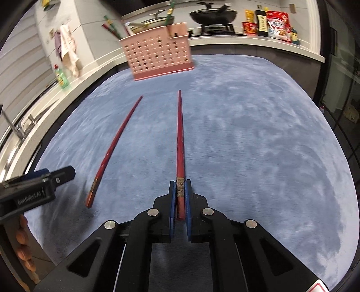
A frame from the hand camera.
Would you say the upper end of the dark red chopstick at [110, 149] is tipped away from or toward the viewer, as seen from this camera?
Away from the viewer.
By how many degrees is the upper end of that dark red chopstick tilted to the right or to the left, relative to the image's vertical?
26° to the right.
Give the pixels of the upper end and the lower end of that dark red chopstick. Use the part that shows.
[142, 95] and [87, 207]
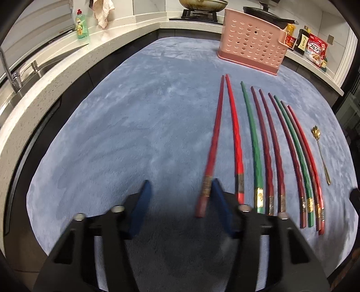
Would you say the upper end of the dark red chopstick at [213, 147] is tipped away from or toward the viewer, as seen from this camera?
Away from the viewer.
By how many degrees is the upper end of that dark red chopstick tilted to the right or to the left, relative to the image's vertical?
10° to the right.
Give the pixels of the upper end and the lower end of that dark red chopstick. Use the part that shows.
[223, 75] and [198, 217]
